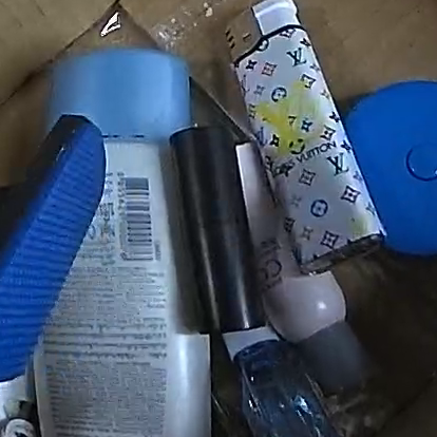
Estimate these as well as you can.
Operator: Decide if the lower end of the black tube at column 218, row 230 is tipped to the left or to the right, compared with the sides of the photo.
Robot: to the right
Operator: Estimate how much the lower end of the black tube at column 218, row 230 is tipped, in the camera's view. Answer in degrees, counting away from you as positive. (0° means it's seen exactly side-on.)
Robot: -7
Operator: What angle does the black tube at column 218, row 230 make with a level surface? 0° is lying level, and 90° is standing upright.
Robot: 5 deg
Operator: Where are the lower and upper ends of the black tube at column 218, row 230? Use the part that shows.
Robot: column 239, row 334 and column 199, row 124
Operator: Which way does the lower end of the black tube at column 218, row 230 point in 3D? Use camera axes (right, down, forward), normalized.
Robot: [0.17, 0.98, -0.13]
